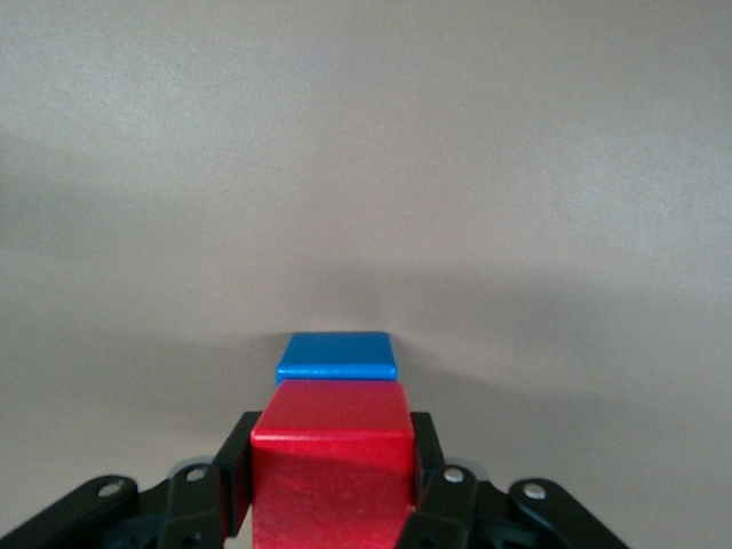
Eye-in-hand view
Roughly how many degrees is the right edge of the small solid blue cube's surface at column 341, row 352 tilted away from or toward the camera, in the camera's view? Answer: toward the camera by 3 degrees
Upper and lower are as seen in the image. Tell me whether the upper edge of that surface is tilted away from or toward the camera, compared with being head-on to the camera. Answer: away from the camera
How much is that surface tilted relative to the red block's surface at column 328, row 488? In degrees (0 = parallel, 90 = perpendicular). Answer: 85 degrees
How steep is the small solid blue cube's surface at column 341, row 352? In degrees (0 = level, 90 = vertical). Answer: 89 degrees
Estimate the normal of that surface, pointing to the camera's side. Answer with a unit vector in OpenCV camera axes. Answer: (0.00, -0.99, -0.17)
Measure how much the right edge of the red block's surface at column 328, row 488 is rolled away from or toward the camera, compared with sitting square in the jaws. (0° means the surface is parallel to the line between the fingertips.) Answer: away from the camera by 2 degrees
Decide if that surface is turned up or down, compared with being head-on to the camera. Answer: down
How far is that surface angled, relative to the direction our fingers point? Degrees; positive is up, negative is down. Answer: 2
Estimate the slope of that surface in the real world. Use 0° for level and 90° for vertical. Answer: 5 degrees
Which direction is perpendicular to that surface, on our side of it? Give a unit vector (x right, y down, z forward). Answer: (0.03, 0.08, -1.00)
